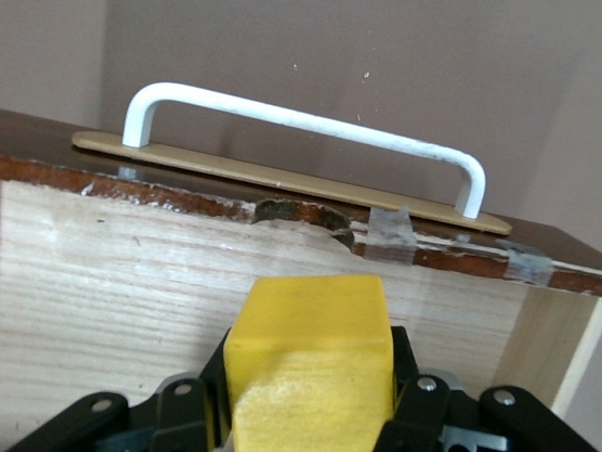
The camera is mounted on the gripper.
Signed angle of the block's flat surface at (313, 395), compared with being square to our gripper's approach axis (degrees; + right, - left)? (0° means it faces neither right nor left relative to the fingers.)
0
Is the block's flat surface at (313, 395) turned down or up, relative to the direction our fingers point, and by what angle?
4 deg down
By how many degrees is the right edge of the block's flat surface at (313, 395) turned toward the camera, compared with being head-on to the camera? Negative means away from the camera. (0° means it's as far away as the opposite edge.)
4
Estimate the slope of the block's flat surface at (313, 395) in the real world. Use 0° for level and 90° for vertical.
10 deg
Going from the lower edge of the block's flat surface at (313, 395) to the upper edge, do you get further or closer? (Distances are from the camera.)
Closer
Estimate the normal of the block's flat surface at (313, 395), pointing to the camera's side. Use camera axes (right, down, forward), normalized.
(-0.09, 0.25, -0.96)
